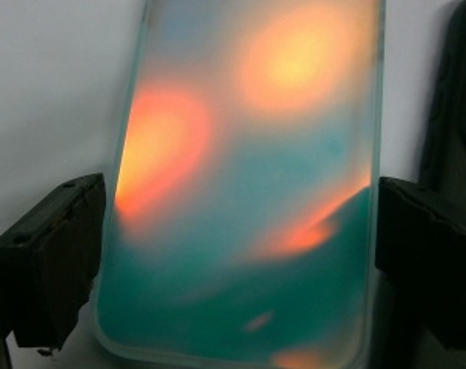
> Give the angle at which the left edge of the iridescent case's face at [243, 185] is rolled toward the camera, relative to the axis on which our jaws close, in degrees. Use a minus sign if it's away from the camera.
-1
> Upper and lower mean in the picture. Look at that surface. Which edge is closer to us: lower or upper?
The lower edge.
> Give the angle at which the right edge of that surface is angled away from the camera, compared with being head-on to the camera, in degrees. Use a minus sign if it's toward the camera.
5
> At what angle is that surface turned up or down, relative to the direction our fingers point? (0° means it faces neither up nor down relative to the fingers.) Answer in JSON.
{"direction": "up", "degrees": 29}
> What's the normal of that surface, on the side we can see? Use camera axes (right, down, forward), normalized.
[0.05, -0.21, -0.98]
